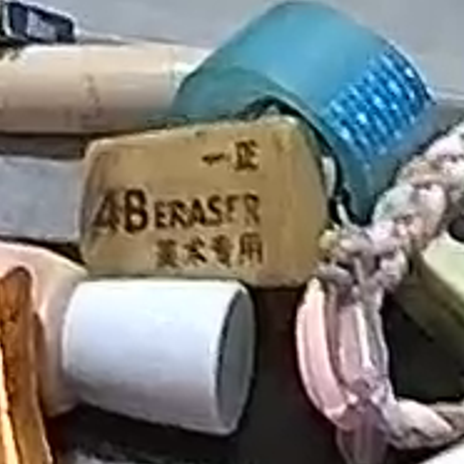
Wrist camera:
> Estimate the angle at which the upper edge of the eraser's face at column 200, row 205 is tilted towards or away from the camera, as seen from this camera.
away by 6 degrees
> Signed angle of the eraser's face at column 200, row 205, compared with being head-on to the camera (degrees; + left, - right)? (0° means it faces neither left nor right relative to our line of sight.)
38
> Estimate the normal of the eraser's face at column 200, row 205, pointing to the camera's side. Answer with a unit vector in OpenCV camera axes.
(-0.60, -0.07, -0.80)
